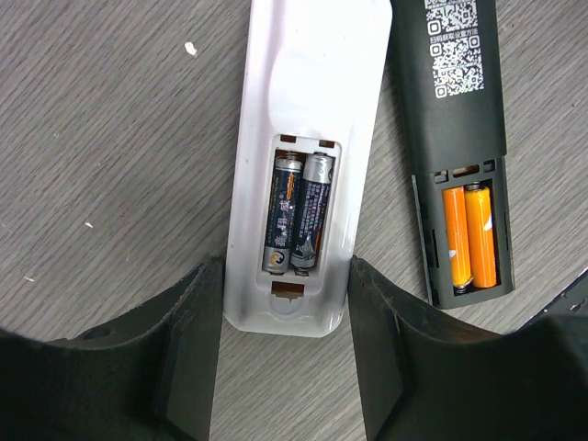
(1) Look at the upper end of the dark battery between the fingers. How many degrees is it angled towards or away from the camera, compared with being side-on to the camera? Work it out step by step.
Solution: Ends: upper (320,154); lower (300,275)
Axis, lower to upper (right, down, forward): x=0.15, y=-0.96, z=-0.23
Result: Towards by 13 degrees.
